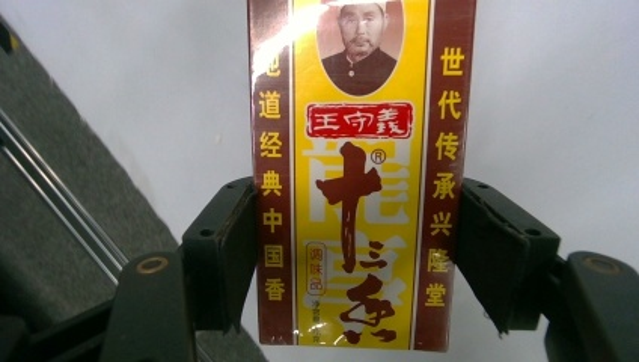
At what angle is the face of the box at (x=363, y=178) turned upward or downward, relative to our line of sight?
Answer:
downward by 9°
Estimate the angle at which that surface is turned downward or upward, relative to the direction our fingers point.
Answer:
upward by 8°
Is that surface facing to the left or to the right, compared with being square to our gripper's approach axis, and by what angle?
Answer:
to the left by 4°
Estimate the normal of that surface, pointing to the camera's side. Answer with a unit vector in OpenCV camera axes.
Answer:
x=-0.07, y=0.16, z=-0.98
